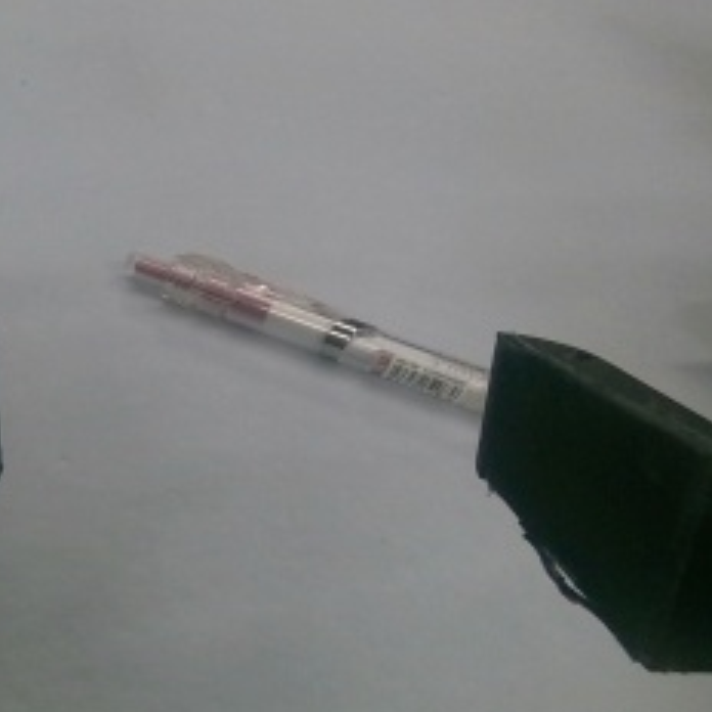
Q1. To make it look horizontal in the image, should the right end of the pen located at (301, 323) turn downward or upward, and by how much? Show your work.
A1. Ends: right (487, 396); left (129, 255)
Result: Turn it up by 22 deg.

